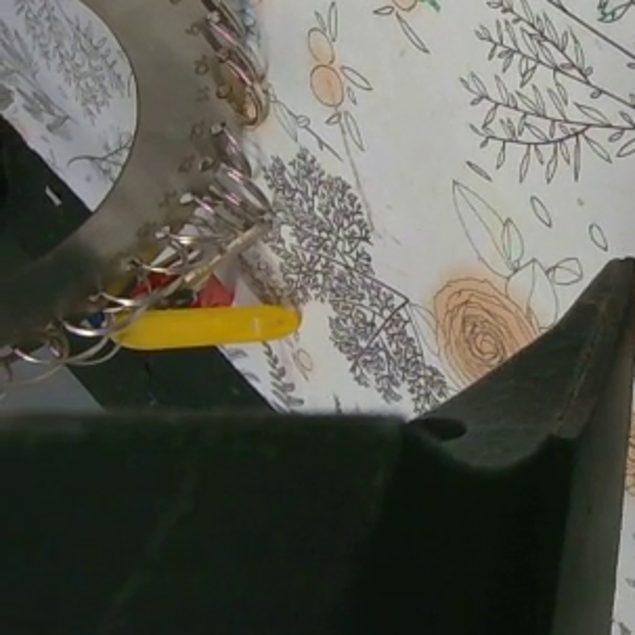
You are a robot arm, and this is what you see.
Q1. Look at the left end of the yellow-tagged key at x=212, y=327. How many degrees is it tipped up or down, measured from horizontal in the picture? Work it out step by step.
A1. Ends: left x=116, y=333; right x=300, y=321
Result: 4 degrees down.

